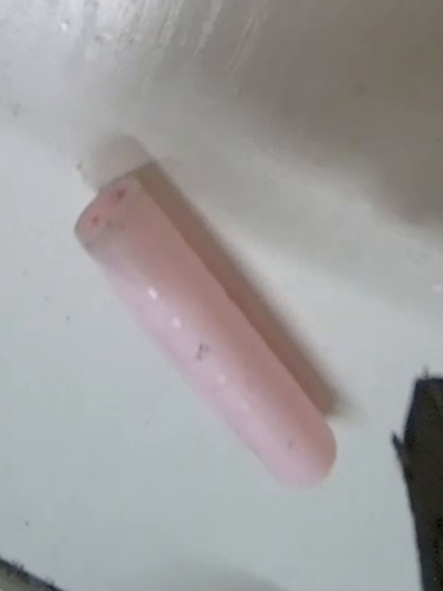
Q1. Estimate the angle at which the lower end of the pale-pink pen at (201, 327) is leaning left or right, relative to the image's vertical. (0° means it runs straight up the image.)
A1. 37° right.

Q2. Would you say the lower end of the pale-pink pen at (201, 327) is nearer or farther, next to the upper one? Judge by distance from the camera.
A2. Farther.

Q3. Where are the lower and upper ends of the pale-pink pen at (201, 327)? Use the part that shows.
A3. (318, 484) and (100, 190)

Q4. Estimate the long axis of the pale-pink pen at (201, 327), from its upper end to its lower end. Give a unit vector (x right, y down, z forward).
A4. (0.57, 0.69, 0.45)

